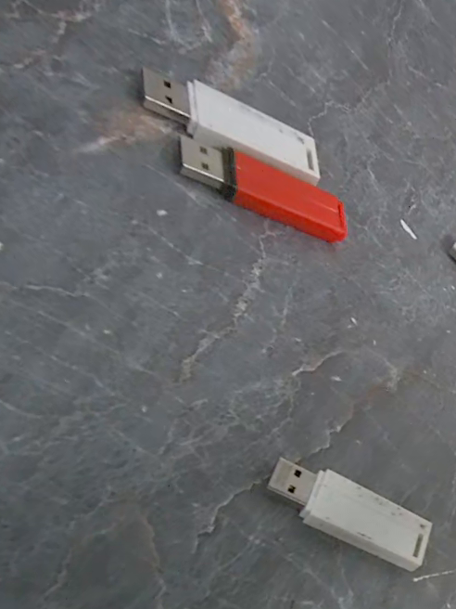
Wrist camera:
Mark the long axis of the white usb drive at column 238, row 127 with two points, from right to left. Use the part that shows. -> column 321, row 164 and column 141, row 85
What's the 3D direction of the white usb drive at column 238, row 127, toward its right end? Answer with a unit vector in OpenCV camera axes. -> x=0.96, y=0.16, z=0.21
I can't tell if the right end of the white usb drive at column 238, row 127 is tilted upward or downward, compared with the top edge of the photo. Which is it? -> down
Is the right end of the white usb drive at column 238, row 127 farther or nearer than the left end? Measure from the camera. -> farther
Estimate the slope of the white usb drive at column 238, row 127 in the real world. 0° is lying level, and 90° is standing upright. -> 4 deg
